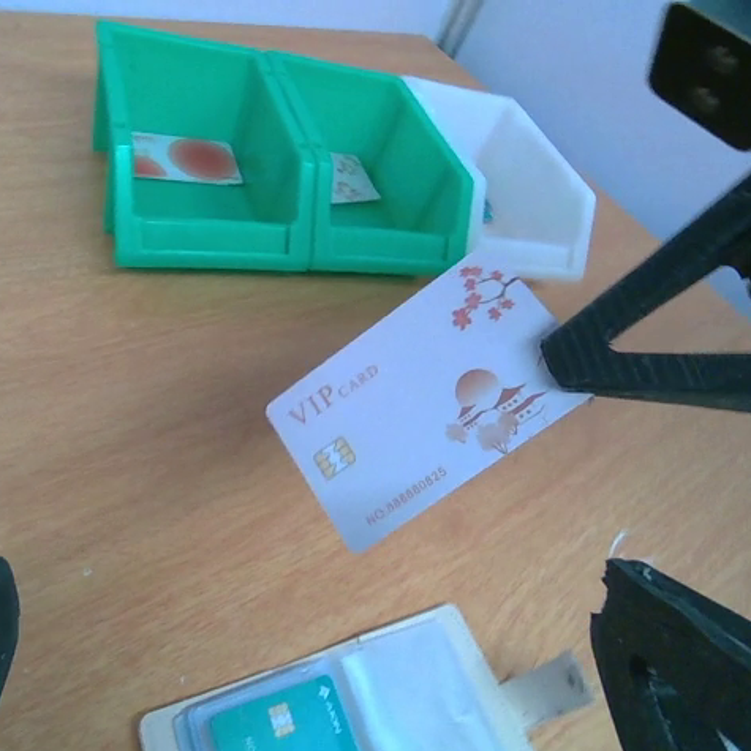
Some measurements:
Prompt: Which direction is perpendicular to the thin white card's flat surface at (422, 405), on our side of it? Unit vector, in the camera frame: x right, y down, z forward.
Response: x=-0.26, y=-0.19, z=-0.95

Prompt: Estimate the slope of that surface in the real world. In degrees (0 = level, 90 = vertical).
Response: 48°

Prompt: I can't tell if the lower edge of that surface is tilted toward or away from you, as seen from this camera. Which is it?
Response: toward me

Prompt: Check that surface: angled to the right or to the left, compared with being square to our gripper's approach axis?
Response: to the left

